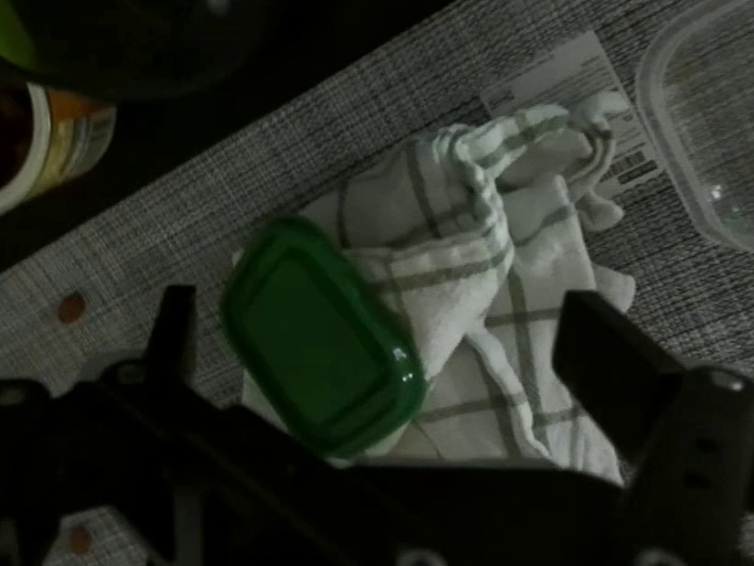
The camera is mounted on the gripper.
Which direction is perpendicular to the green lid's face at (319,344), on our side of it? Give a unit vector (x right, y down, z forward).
[-0.62, 0.35, -0.70]
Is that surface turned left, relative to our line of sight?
yes
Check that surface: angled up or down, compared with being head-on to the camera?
down
